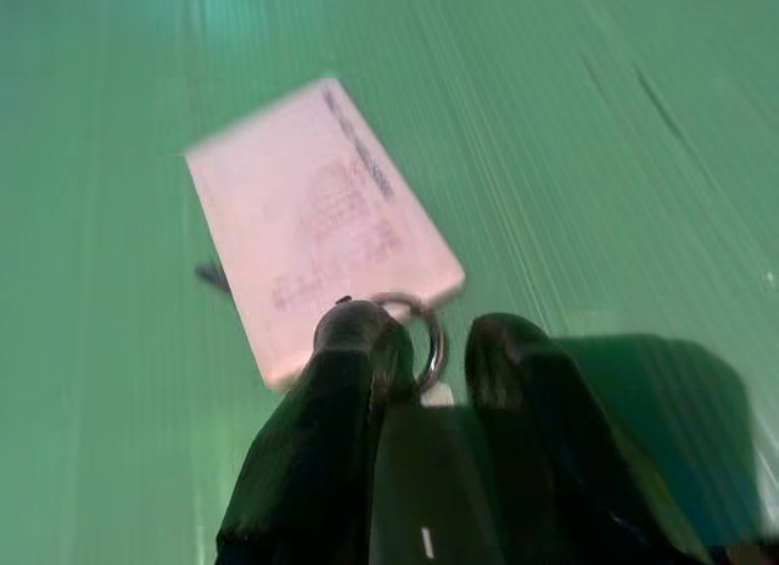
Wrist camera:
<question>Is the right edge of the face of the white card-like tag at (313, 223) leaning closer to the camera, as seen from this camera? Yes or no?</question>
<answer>yes</answer>
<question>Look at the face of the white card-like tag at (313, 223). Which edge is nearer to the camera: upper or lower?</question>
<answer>lower</answer>
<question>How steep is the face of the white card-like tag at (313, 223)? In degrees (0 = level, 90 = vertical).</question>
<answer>2 degrees</answer>
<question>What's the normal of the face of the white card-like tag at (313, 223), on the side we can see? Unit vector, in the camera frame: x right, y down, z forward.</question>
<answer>(-0.29, -0.37, -0.88)</answer>
